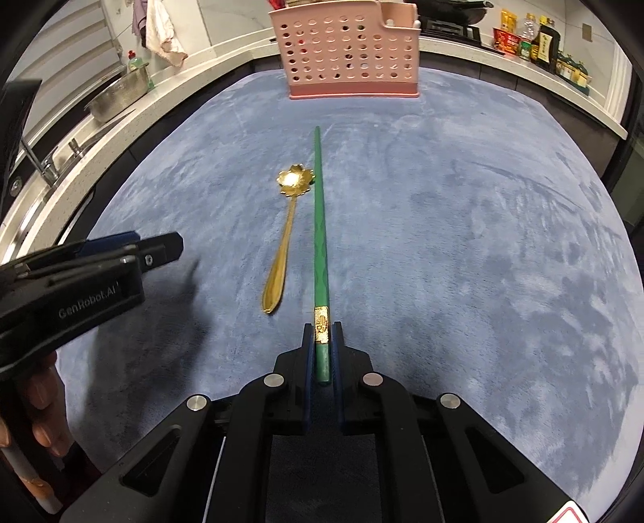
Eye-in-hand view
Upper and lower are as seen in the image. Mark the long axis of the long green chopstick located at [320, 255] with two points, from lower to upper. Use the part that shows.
[324, 384] and [316, 126]
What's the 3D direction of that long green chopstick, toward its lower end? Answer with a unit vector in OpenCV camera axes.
[0.03, 0.84, -0.55]
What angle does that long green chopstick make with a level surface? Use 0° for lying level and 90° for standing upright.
1 degree
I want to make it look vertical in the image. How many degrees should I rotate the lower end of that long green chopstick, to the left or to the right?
turn it 2 degrees to the left
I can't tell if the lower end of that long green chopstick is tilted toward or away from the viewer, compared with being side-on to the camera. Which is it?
toward the viewer
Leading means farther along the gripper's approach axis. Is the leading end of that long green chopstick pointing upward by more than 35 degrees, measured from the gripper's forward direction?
yes
